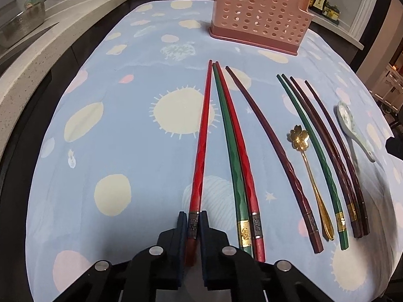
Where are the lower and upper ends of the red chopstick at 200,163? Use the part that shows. 187,266 and 210,60
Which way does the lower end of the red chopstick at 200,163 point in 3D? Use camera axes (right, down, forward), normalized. [-0.09, 0.85, -0.52]
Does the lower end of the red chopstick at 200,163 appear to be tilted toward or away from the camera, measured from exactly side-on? Toward the camera
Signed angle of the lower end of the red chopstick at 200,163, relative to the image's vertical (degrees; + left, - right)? 6
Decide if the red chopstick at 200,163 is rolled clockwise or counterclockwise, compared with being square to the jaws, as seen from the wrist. Clockwise
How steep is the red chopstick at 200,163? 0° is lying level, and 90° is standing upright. 1 degree
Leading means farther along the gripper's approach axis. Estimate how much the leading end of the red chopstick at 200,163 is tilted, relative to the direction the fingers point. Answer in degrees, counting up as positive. 50
